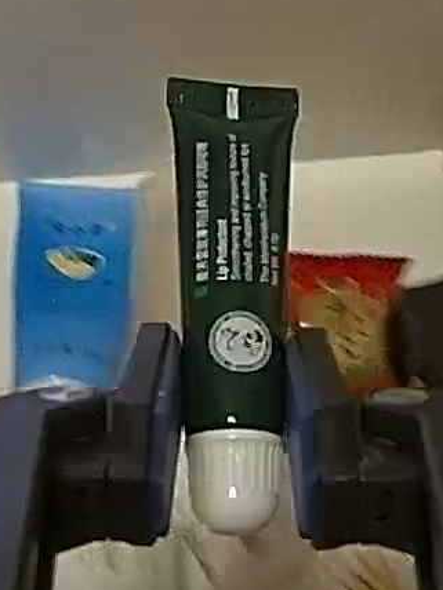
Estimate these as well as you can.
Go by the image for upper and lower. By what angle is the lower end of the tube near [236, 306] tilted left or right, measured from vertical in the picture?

0 deg

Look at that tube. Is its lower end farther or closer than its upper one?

closer

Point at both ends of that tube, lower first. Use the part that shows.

[236, 534] and [236, 78]

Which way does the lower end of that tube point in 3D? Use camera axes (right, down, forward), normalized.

x=-0.01, y=0.93, z=-0.38

